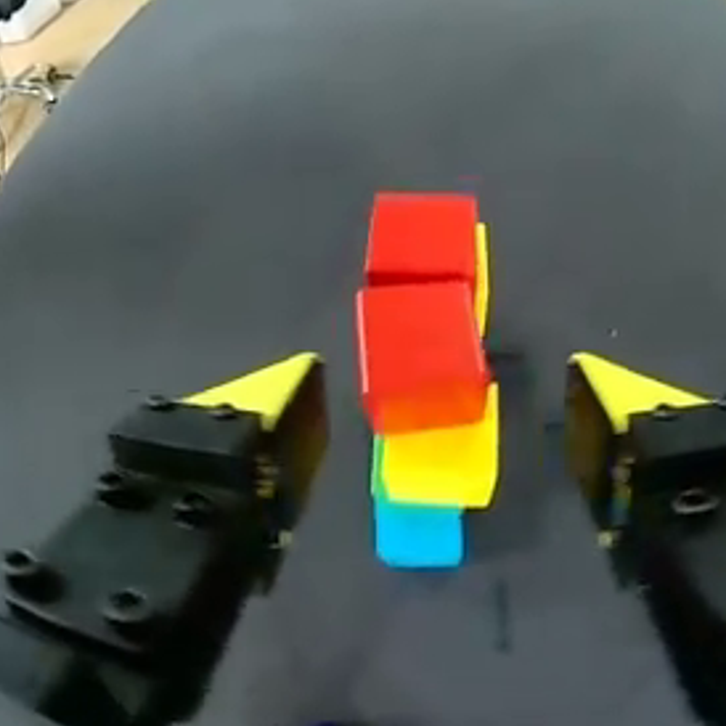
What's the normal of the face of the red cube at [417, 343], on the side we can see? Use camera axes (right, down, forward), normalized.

(-0.17, -0.42, -0.89)

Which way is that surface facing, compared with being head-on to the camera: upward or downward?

up

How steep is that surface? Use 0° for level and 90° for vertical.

4°

